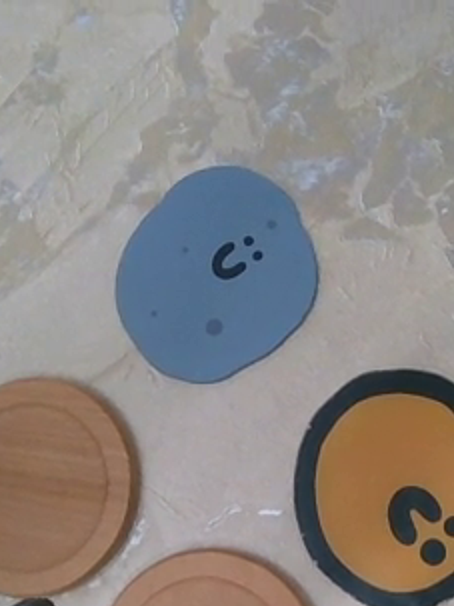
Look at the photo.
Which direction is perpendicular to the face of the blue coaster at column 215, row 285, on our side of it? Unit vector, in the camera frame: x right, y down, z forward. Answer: (-0.28, -0.33, -0.90)
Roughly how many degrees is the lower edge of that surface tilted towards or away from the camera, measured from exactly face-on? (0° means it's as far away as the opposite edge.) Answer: 21 deg towards the camera.
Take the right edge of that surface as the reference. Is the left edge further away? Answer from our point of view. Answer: Yes.
